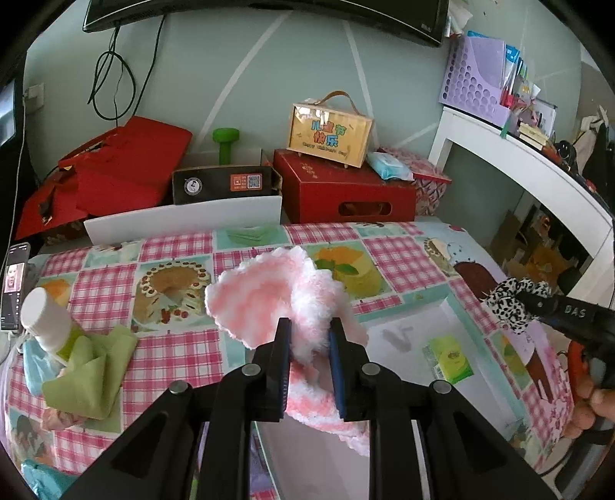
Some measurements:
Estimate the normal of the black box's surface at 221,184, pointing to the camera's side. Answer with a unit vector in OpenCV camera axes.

[0.44, 0.34, -0.83]

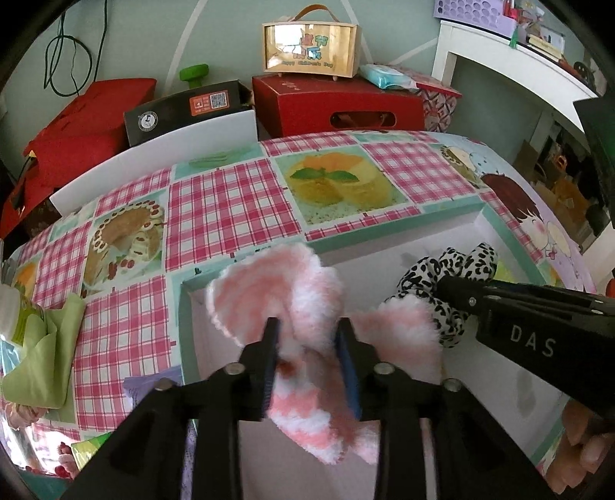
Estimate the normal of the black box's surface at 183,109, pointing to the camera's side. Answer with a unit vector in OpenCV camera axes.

[0.44, 0.46, -0.77]

